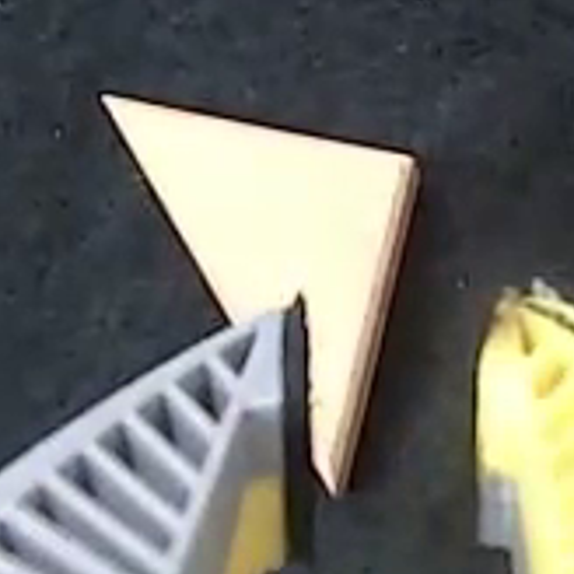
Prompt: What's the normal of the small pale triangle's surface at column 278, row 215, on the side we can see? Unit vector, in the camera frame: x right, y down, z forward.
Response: x=-0.22, y=-0.19, z=-0.96

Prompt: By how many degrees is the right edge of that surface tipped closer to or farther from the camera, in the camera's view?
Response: 14° closer.

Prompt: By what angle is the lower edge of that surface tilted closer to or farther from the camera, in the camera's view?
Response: 14° closer.

